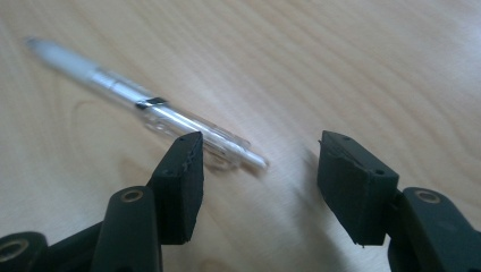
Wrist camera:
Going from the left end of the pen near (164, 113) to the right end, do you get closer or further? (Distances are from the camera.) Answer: Closer
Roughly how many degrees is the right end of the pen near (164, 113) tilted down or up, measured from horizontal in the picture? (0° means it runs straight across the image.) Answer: Down by 28°
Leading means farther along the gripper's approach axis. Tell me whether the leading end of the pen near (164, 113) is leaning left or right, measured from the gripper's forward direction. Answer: Left
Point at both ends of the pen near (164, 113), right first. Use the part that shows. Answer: (266, 167) and (26, 39)
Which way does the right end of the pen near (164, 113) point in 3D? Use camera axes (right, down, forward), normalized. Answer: (0.87, 0.45, -0.21)
